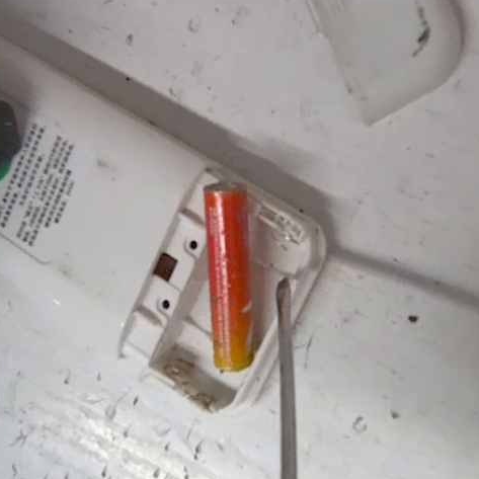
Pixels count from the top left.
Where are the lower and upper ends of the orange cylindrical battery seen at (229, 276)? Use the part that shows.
(233, 371) and (225, 182)
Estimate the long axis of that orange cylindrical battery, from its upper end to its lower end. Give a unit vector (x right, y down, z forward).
[0.04, 0.98, 0.19]
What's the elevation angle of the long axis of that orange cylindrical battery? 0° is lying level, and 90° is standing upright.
13 degrees.
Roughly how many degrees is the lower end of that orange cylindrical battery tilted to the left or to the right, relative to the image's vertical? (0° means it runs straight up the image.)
To the right by 3 degrees.
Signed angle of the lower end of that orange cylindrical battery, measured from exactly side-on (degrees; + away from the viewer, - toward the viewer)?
14
